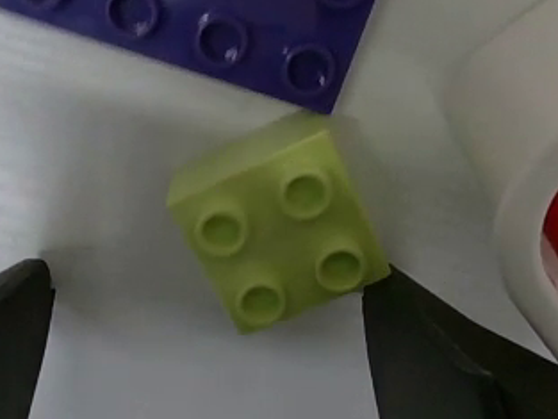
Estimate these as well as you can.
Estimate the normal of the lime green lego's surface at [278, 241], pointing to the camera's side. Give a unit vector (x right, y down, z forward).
x=0.06, y=0.37, z=-0.93
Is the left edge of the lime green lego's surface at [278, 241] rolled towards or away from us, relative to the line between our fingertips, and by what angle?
0 degrees
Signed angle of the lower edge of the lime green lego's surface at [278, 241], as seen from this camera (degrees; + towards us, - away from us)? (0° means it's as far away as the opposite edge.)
-24
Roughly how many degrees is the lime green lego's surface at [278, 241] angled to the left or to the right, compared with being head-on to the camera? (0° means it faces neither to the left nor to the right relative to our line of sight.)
4 degrees right
